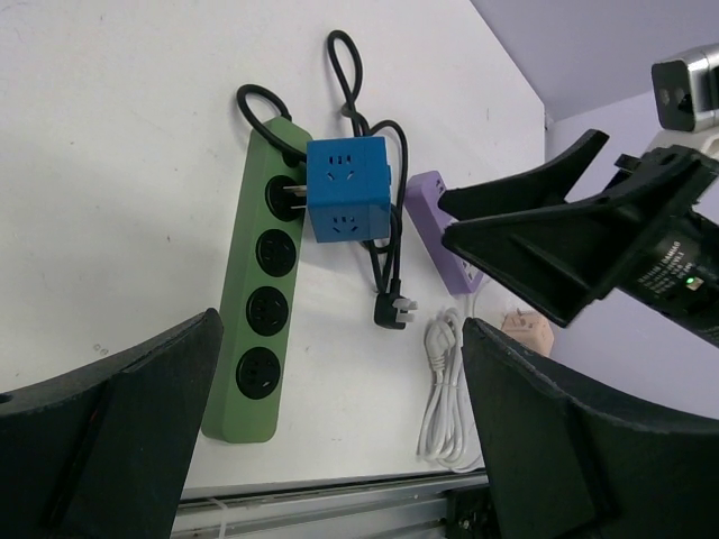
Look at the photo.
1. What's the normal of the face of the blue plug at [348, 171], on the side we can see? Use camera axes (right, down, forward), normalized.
[-0.04, -0.33, -0.94]
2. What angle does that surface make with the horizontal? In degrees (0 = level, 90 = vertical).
50°
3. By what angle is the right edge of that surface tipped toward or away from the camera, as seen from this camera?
4° toward
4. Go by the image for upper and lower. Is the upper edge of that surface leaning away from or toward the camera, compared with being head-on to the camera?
Away
